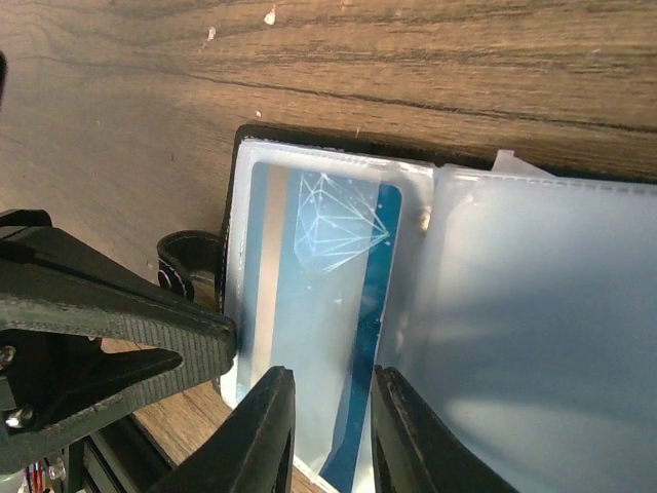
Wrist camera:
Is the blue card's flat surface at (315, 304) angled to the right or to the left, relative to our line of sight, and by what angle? Left by 44°.
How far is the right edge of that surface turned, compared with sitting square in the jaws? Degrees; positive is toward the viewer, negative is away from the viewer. 40
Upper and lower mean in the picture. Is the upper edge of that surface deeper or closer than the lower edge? Closer.
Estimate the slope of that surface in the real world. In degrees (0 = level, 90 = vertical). 1°.
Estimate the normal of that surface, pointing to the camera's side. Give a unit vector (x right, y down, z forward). [-0.65, 0.08, -0.75]
